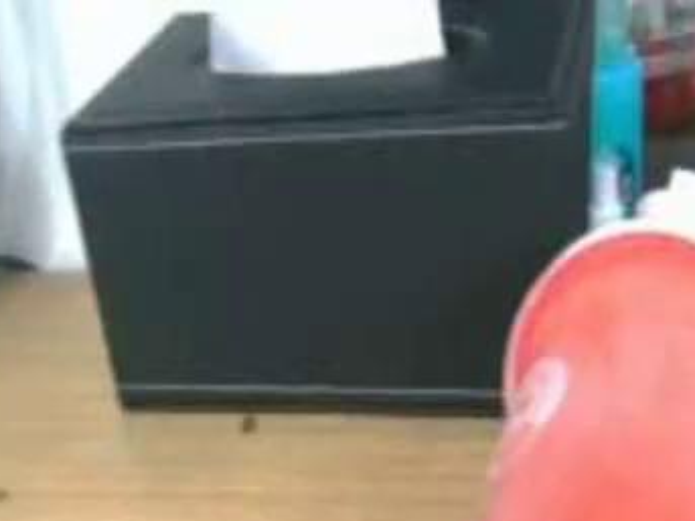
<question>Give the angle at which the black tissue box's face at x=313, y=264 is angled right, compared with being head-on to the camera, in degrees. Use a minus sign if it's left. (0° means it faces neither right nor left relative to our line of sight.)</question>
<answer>-16</answer>
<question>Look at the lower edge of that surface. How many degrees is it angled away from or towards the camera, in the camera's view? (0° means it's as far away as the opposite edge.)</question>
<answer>24 degrees away</answer>
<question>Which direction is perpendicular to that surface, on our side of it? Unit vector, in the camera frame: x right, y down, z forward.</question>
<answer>(-0.23, 0.40, -0.89)</answer>
